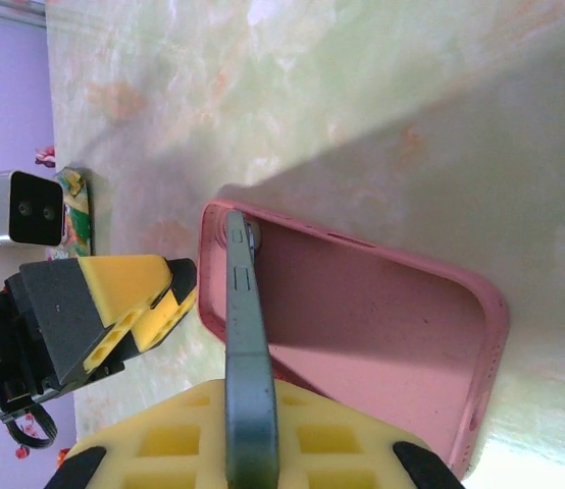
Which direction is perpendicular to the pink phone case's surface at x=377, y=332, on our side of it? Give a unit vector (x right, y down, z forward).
(-0.74, 0.05, -0.67)

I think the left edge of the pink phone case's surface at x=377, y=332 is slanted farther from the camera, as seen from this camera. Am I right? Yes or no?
Yes

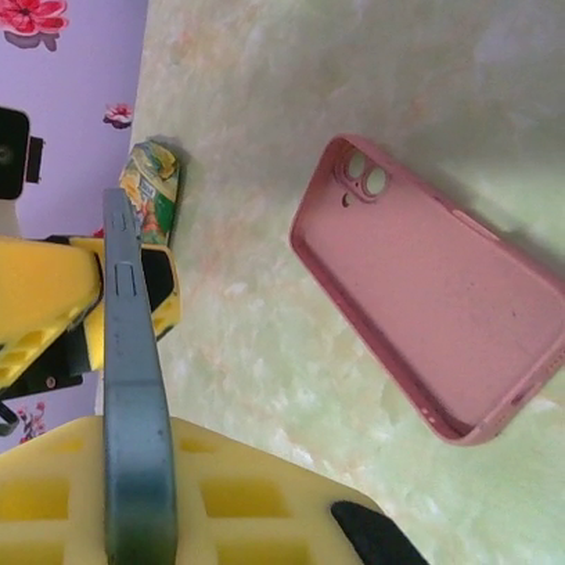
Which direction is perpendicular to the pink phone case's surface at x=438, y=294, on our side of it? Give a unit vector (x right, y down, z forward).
(-0.81, -0.10, -0.58)

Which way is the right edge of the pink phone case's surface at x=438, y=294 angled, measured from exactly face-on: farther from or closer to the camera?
Closer to the camera

